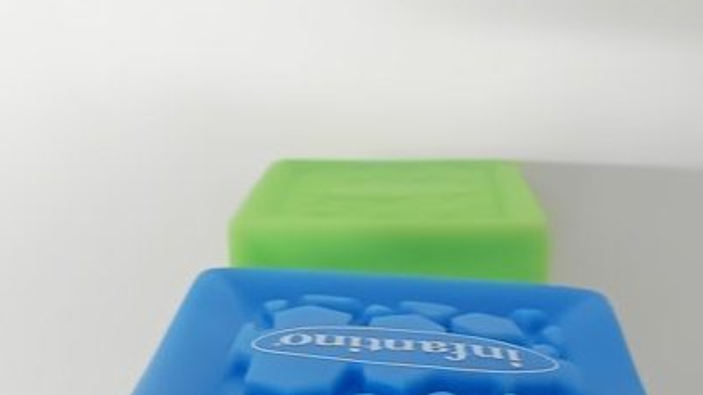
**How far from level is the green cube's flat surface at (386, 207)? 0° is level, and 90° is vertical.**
88 deg

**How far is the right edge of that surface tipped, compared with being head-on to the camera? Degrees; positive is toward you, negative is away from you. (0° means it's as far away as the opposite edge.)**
1

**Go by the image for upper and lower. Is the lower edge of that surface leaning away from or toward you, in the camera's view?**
Toward

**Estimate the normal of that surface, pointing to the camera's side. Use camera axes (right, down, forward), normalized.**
(-0.01, -0.97, -0.24)

